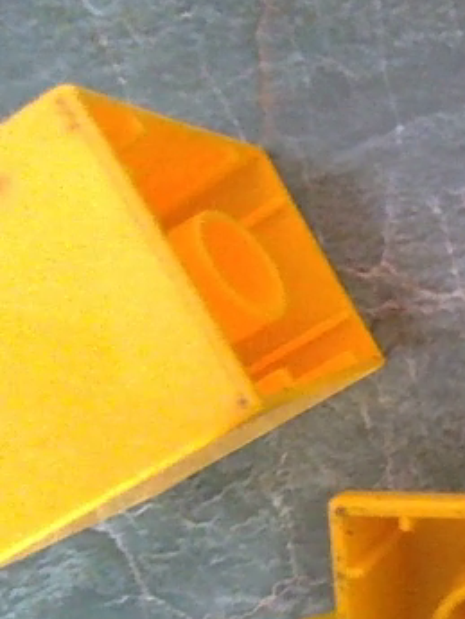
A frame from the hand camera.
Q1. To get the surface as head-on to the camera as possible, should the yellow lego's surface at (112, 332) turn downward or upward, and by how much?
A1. turn it up by 7 degrees

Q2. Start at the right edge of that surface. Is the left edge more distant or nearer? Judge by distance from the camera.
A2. more distant

